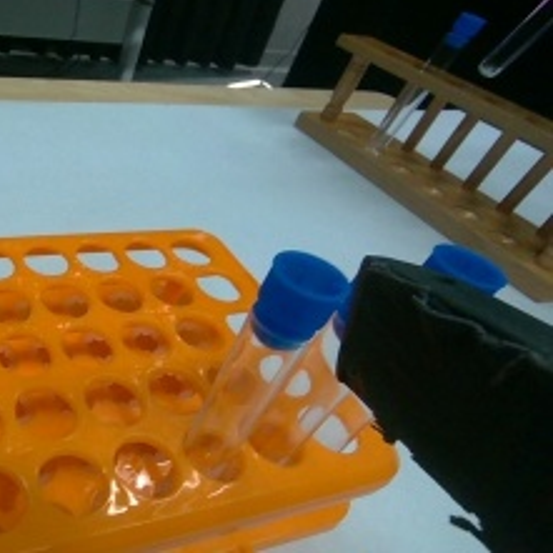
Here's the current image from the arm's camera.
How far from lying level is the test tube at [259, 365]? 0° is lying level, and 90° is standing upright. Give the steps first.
Ends: lower [198, 469]; upper [321, 259]
Axis, upper to lower (right, down, forward): (-0.36, 0.73, 0.58)
Up: (0.41, -0.75, -0.52)
Result: 85°.
